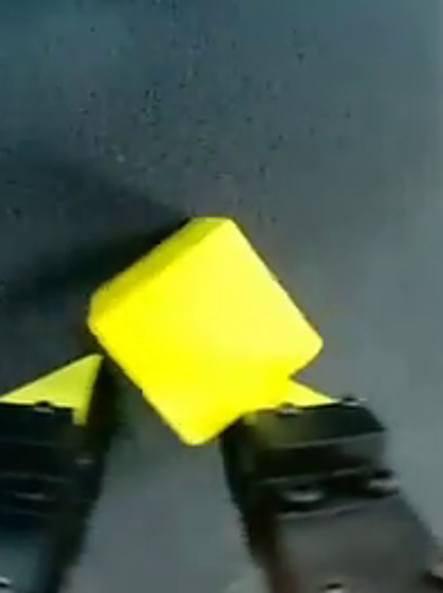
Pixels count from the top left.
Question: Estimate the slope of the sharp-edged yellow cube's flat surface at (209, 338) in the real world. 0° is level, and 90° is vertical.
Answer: 4 degrees

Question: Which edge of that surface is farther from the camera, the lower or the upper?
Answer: Lower

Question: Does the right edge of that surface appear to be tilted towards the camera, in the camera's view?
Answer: Nope

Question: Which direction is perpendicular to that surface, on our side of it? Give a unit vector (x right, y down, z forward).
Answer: (0.31, 0.13, -0.94)

